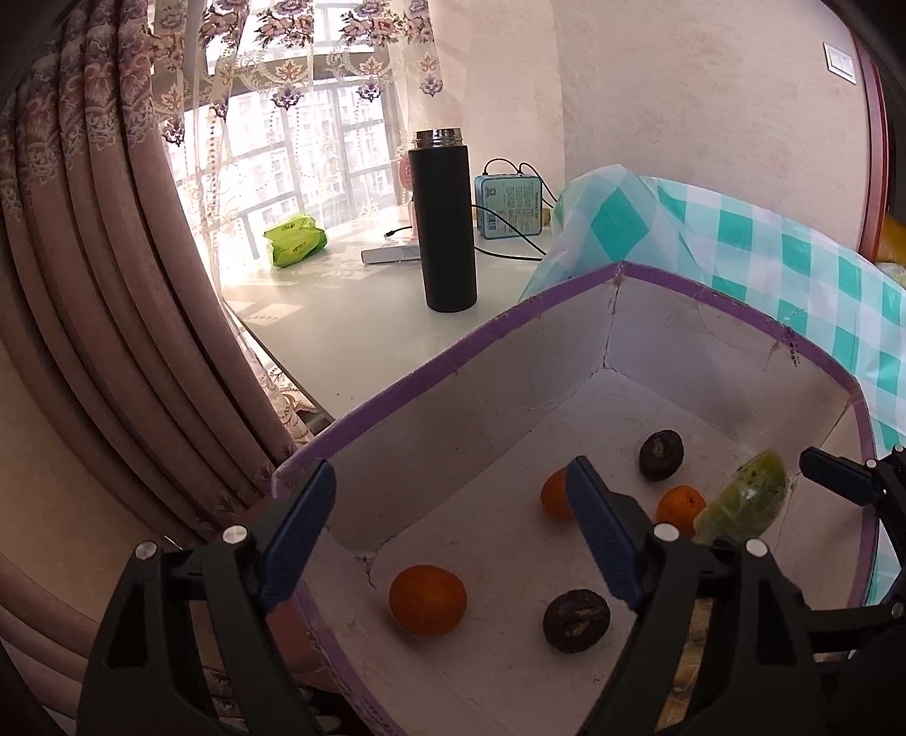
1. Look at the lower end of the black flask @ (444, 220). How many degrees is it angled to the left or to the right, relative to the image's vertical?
4° to the right
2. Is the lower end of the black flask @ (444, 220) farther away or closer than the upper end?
farther away
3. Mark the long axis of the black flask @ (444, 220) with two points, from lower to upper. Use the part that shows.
(452, 313) and (437, 129)
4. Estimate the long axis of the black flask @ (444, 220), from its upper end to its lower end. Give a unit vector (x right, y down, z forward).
(0.07, 0.80, 0.60)
